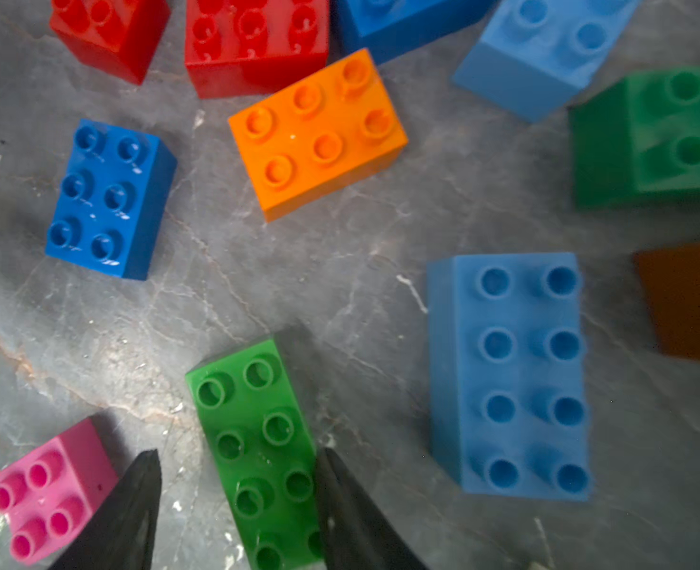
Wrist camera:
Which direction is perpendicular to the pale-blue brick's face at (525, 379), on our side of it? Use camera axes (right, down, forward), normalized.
x=0.12, y=-0.07, z=-0.99

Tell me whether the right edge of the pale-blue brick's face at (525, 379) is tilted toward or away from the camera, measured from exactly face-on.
away

